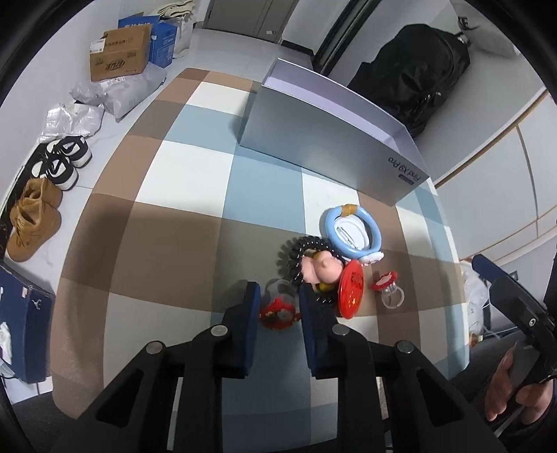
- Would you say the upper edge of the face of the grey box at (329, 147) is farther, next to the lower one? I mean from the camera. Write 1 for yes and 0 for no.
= 0
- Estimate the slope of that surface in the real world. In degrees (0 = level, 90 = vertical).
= 90 deg.
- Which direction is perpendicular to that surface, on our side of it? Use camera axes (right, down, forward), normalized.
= x=-0.11, y=0.85, z=-0.52
